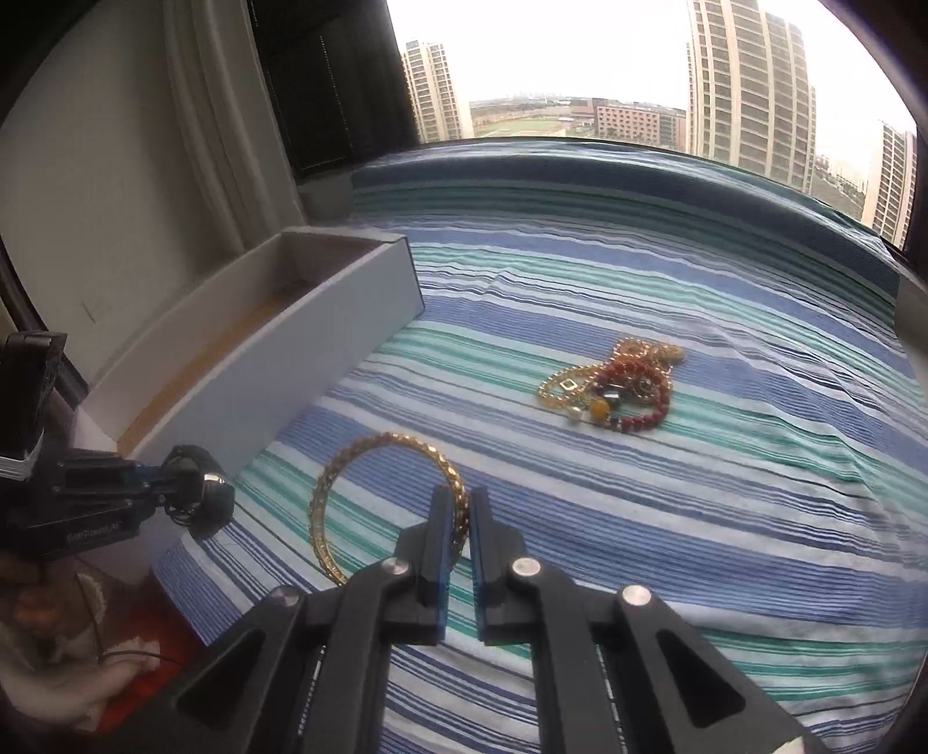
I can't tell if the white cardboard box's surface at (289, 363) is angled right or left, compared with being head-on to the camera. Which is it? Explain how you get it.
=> Normal (right, down, forward): (0.77, 0.36, -0.53)
Result: right
